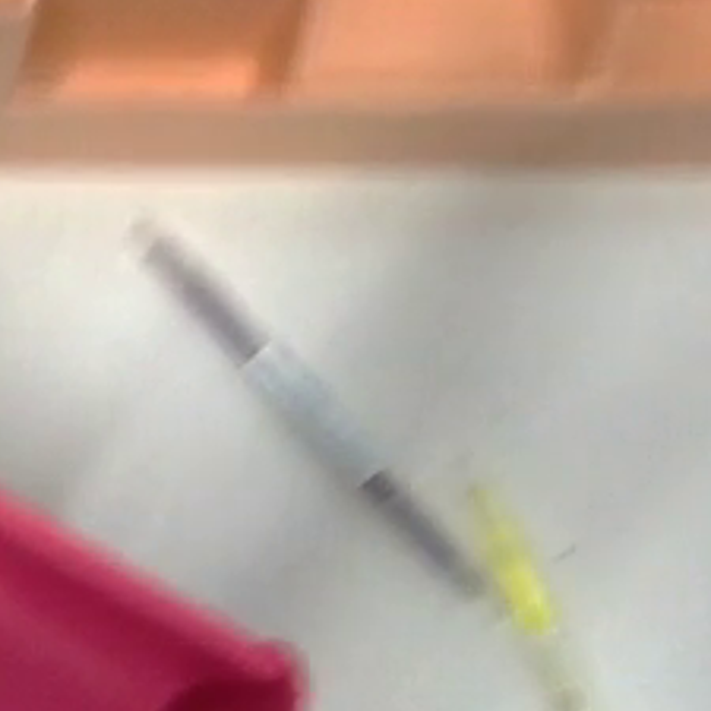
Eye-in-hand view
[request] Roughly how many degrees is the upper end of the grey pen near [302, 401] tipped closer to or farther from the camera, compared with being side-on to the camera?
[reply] 1 degree closer to the camera
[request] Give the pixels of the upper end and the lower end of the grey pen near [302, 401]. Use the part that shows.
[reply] [138, 225] and [479, 592]
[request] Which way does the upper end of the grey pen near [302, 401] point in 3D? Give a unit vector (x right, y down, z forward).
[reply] (-0.66, -0.75, -0.02)
